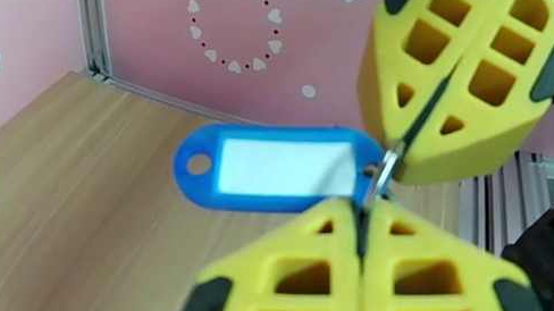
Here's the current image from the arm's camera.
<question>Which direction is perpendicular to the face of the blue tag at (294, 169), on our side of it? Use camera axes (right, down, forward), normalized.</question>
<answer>(0.01, -0.15, -0.99)</answer>
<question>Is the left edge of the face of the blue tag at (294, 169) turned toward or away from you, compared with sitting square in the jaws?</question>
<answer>toward me</answer>
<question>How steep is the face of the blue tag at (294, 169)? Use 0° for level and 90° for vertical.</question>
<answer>40 degrees</answer>
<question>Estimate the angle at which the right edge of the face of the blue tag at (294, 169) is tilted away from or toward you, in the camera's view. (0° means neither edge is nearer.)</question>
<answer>away from me by 2 degrees</answer>
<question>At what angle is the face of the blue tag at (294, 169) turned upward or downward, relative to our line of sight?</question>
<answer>upward by 7 degrees</answer>
